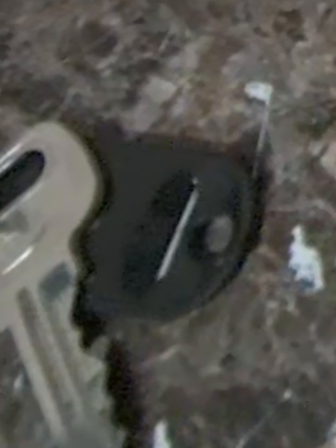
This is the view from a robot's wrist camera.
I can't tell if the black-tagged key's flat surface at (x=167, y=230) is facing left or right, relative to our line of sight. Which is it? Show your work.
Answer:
Normal (right, down, forward): (-0.59, -0.15, -0.79)
Result: left
